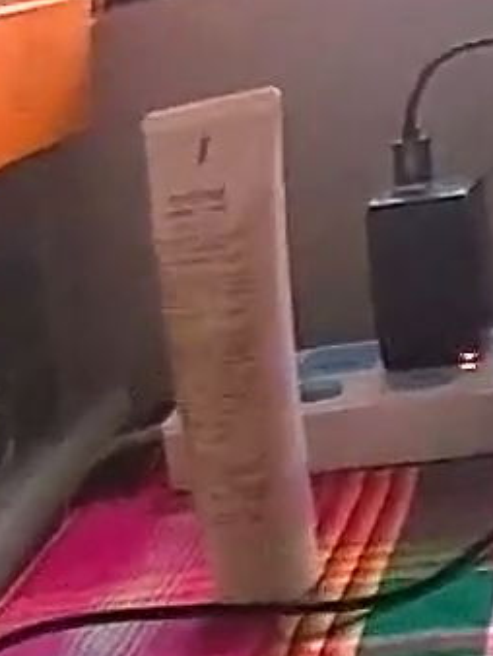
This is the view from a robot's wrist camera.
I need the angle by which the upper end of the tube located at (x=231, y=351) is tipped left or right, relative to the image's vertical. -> 7° left
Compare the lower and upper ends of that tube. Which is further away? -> lower
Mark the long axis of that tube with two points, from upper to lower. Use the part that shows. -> (x=211, y=98) and (x=272, y=604)
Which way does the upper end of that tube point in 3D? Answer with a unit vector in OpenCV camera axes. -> [-0.17, -0.98, -0.14]
